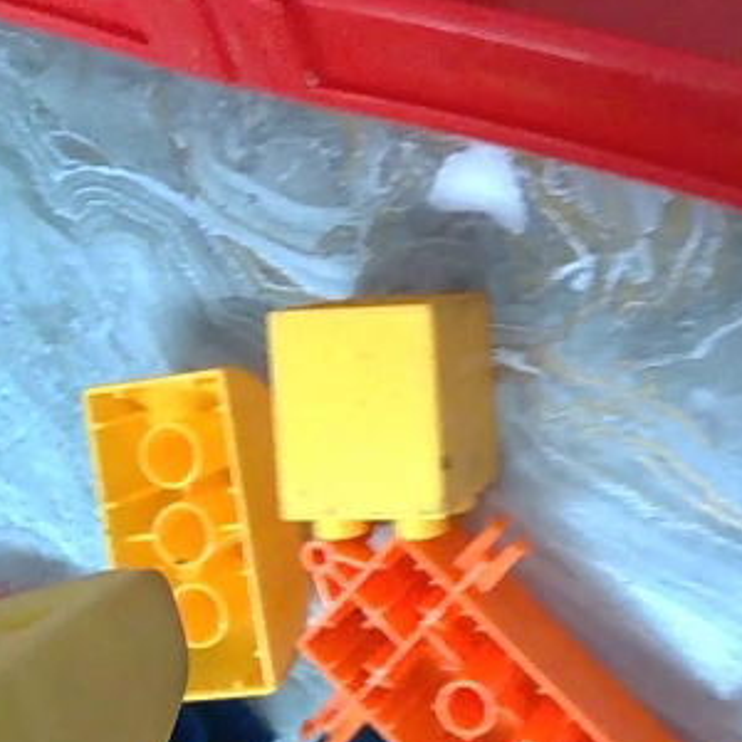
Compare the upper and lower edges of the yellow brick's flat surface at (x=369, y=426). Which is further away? the lower edge
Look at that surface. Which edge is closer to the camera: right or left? the right edge
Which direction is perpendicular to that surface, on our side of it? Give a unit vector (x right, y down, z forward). (-0.42, 0.12, -0.90)
